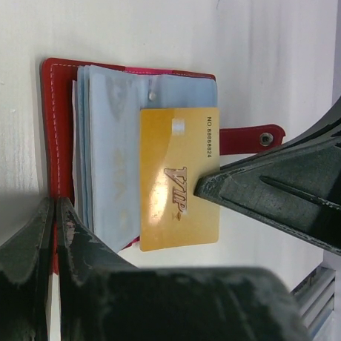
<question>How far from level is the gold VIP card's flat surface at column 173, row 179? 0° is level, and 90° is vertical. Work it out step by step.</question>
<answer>Normal (right, down, forward): x=0.61, y=0.12, z=-0.79
Up: x=0.85, y=0.07, z=-0.53
Result: 21 degrees</answer>
